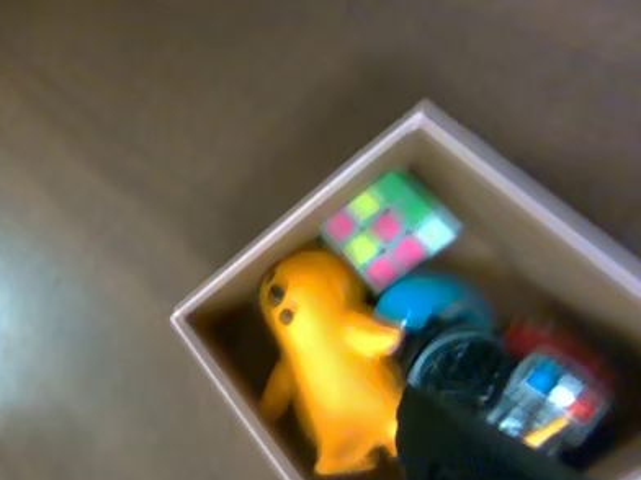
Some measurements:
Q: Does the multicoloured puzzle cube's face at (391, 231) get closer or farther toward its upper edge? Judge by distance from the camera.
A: farther
